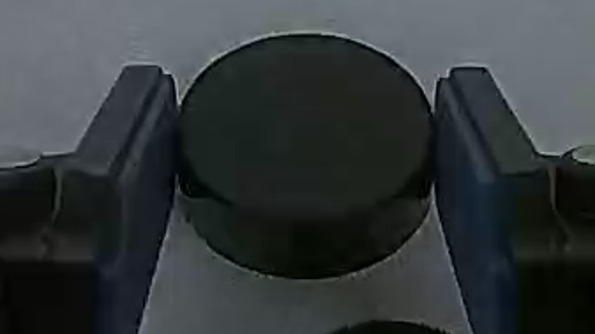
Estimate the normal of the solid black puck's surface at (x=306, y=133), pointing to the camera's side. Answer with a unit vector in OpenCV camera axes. [0.00, -0.50, -0.87]
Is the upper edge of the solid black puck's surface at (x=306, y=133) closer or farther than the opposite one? farther
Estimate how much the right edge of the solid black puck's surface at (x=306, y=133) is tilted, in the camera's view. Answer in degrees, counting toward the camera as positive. -1
